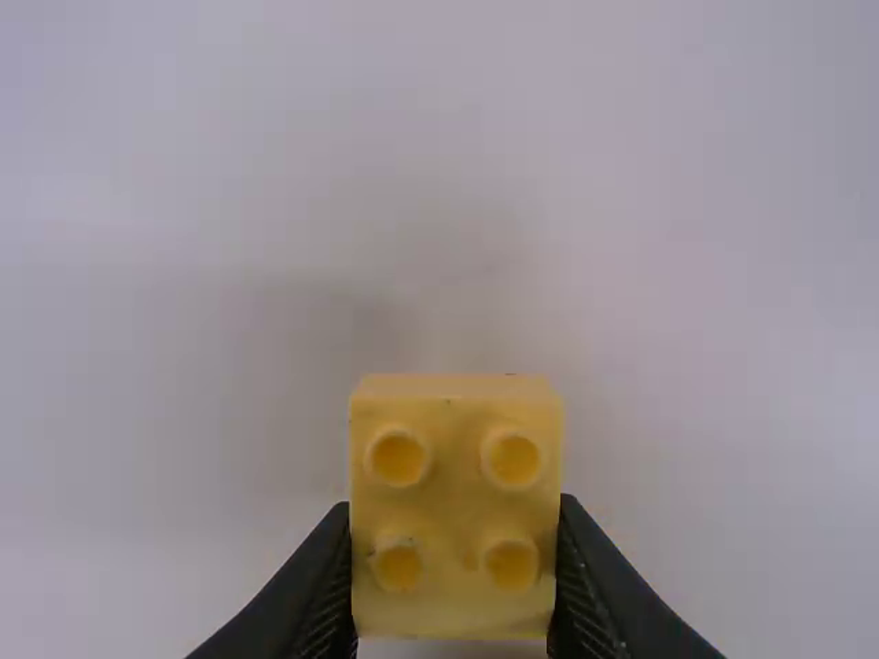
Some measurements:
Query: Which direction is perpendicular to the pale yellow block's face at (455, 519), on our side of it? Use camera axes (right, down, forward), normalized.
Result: x=-0.02, y=0.05, z=-1.00
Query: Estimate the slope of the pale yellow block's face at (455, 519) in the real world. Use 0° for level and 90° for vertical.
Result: 6 degrees
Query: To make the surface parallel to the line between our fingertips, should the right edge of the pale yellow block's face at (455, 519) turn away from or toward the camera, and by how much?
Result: 0 degrees
